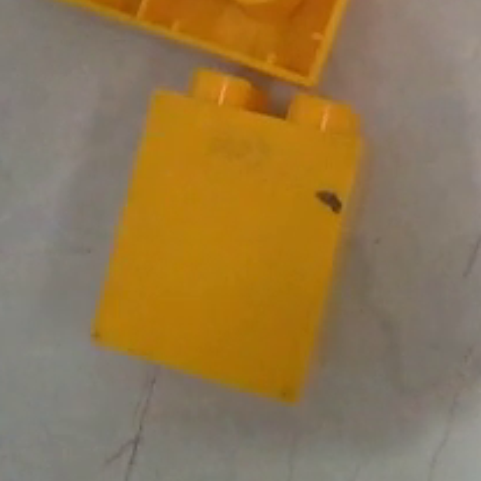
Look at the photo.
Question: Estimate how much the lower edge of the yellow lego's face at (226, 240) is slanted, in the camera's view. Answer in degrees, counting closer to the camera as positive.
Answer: -4

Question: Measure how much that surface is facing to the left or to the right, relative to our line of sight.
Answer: To the left by 13°.

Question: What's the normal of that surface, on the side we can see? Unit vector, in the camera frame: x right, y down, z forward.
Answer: (-0.22, 0.06, -0.97)

